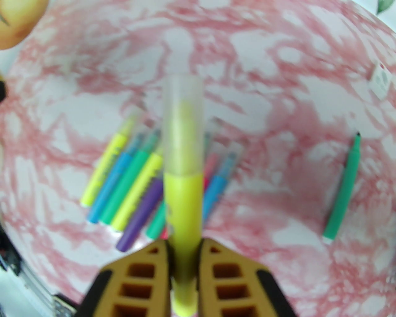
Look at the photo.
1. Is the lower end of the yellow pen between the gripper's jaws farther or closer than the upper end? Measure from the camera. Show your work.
Ends: lower 186,316; upper 182,75
Axis, upper to lower (right, down, forward): [0.00, 0.98, 0.22]
Result: Farther
